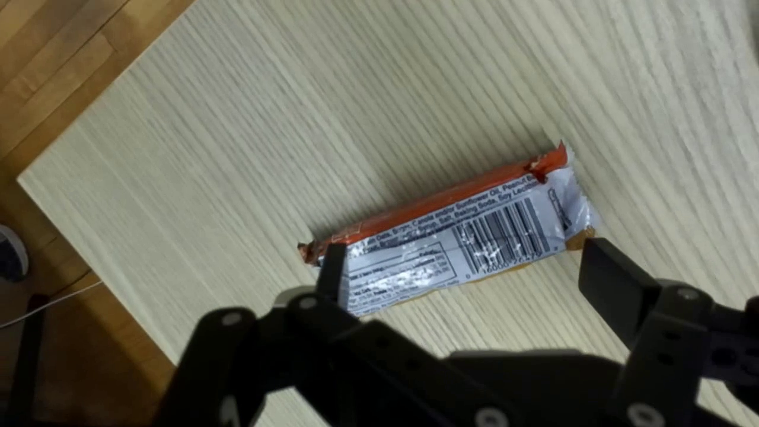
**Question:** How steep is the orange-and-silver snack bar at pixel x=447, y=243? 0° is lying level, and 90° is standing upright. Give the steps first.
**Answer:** Ends: right x=589, y=187; left x=314, y=295
Axis, left to right (right, down, forward): (0.88, -0.38, -0.27)
Up: (-0.18, 0.29, -0.94)
Result: 1 degree.

